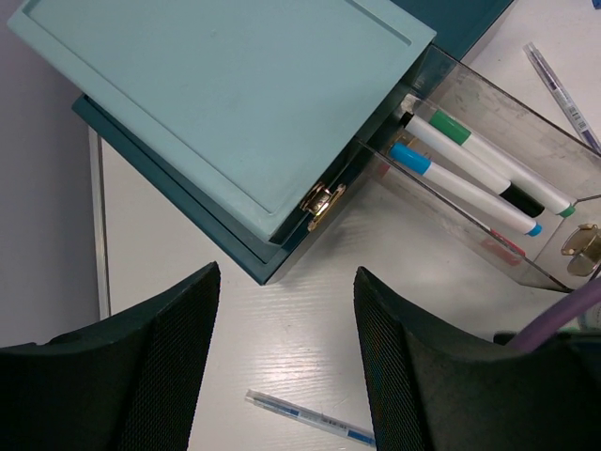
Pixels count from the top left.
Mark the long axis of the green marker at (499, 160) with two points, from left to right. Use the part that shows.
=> (432, 115) and (574, 211)
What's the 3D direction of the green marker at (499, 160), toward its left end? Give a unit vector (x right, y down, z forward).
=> [-0.80, -0.59, 0.11]
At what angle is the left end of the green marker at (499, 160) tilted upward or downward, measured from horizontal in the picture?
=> up by 34 deg
